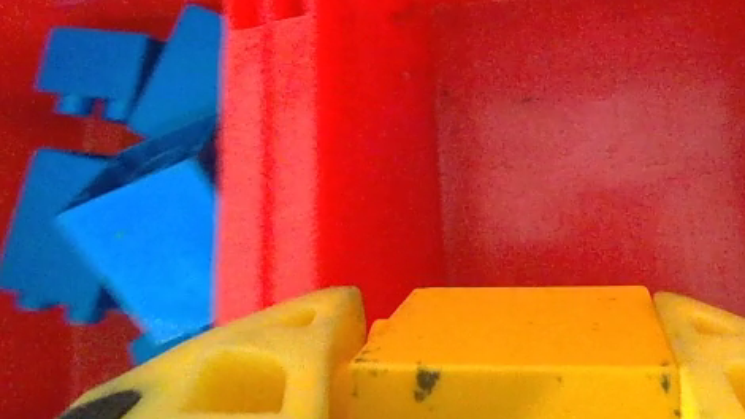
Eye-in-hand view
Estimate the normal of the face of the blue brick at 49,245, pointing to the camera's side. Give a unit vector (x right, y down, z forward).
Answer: x=-0.37, y=0.03, z=-0.93
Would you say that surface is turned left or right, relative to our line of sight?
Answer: Left.
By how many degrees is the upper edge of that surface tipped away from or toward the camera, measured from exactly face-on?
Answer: 3 deg toward.
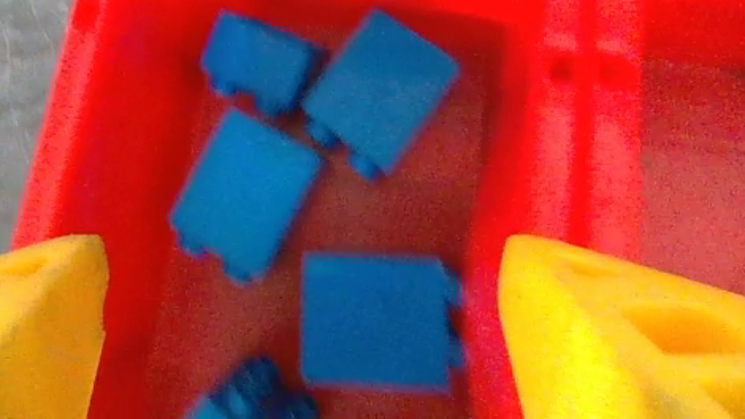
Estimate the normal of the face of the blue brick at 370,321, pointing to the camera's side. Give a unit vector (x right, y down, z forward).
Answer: x=-0.05, y=-0.01, z=-1.00
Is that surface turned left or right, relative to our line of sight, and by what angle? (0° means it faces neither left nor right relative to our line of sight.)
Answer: 4 deg left.
